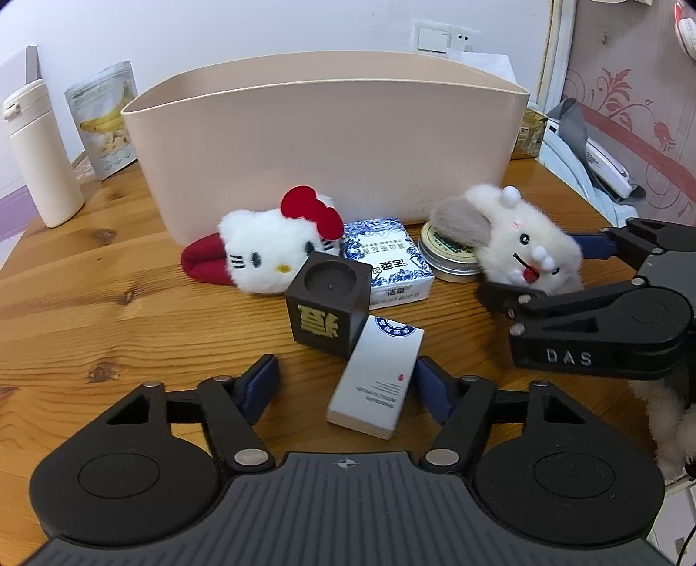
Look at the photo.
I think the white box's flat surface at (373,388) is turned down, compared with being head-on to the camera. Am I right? No.
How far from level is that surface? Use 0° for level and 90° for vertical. 9°.
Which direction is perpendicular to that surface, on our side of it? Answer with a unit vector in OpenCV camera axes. (-0.01, -0.57, -0.82)
